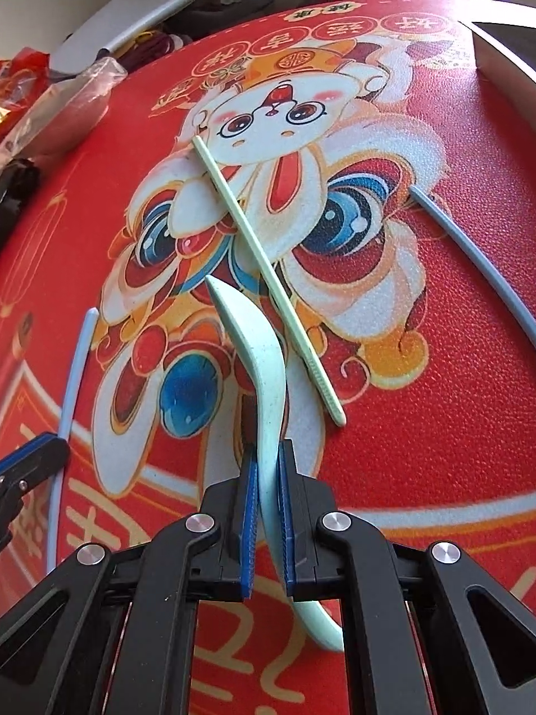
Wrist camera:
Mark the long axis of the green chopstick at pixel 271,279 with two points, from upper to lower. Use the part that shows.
194,136 and 341,427
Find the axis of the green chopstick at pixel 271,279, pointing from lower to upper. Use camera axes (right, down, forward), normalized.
x=-0.35, y=-0.82, z=0.45
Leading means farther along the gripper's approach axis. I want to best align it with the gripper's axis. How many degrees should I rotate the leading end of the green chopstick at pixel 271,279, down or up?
Turn it 49 deg down
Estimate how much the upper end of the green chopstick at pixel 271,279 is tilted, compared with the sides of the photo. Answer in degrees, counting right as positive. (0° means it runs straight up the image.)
-27
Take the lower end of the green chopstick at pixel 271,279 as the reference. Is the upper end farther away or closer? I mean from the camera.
Farther away
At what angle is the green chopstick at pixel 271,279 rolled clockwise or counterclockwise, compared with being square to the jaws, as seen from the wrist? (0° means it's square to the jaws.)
26 deg counterclockwise
